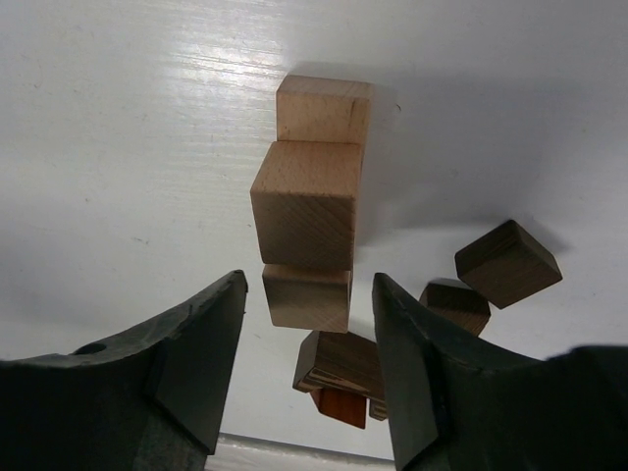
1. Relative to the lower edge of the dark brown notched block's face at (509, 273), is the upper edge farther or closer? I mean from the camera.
closer
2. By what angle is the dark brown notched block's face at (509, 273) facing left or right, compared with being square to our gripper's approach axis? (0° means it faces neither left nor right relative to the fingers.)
left by 9°
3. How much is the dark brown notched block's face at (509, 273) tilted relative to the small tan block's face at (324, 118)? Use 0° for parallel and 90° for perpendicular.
2°
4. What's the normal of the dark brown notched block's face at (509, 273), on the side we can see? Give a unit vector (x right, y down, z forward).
[-0.17, 0.63, -0.75]
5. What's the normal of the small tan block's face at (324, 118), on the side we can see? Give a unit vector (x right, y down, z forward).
[-0.15, 0.61, -0.78]
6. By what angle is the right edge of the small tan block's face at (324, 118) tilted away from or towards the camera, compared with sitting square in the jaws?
towards the camera by 7°
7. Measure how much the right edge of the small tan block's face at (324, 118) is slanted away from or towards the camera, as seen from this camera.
towards the camera by 8°
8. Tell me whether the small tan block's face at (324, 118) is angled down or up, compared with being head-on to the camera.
down
